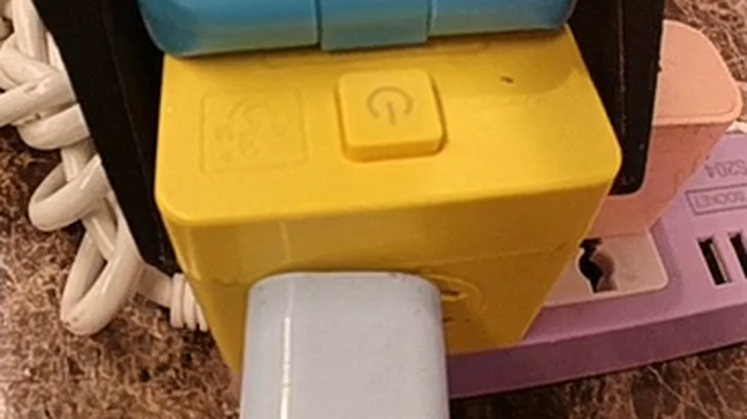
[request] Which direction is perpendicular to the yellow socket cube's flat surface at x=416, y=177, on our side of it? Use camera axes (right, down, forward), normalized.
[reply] x=0.04, y=-0.41, z=-0.91
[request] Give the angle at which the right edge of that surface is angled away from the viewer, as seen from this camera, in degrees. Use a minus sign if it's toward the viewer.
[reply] 6
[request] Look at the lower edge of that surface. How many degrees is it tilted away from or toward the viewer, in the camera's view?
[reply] 27 deg toward the viewer
